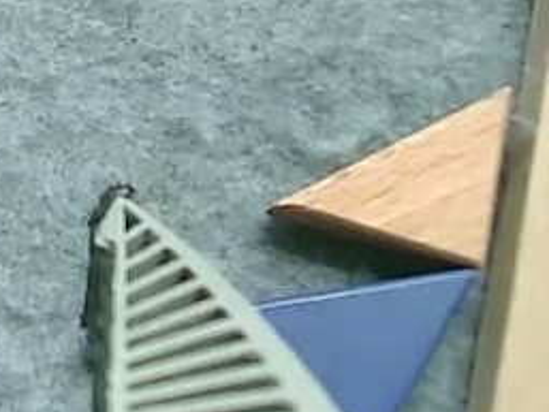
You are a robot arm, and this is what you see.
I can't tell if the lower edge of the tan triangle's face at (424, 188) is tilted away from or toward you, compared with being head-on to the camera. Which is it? Toward.
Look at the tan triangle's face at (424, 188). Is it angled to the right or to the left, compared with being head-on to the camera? Right.
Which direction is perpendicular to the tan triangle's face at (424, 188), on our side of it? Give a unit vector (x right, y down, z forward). (0.29, -0.27, -0.92)
